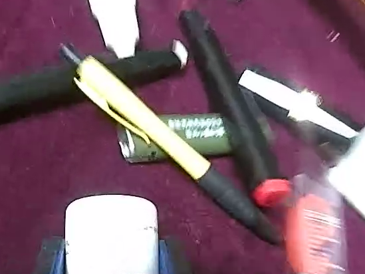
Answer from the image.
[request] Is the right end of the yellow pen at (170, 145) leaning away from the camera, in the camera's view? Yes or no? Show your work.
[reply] Ends: right (279, 242); left (59, 50)
Axis, left to right (right, down, forward): [0.74, 0.65, 0.16]
Result: Yes.
